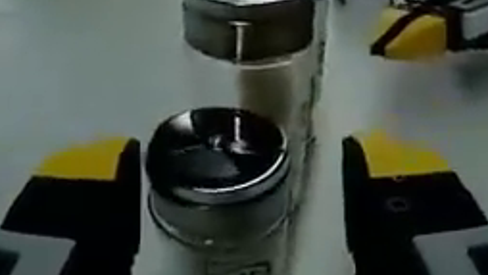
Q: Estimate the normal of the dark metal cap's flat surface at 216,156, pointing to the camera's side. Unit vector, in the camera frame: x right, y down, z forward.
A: (0.08, -0.77, -0.64)
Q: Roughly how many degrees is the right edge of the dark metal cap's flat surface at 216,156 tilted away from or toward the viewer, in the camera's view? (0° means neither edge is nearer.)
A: away by 4°
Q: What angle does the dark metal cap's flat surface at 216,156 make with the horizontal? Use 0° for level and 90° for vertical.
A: 5°
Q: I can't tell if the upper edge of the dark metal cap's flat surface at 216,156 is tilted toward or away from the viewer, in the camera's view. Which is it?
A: away
